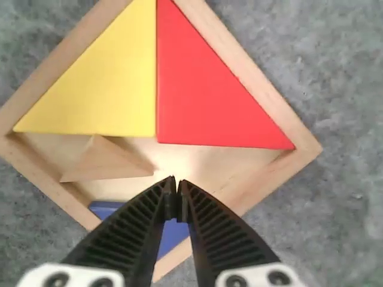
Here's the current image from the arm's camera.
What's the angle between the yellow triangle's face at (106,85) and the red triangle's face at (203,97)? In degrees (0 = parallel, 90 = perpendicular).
2°.
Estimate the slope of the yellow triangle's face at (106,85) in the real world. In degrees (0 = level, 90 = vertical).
2°.
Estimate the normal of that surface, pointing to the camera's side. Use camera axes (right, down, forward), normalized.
(-0.01, 0.22, -0.98)
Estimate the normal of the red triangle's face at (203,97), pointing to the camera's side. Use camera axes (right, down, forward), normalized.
(0.04, 0.22, -0.98)
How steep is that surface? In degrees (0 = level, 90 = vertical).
3°.
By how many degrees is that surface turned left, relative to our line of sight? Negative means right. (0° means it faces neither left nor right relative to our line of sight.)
-5
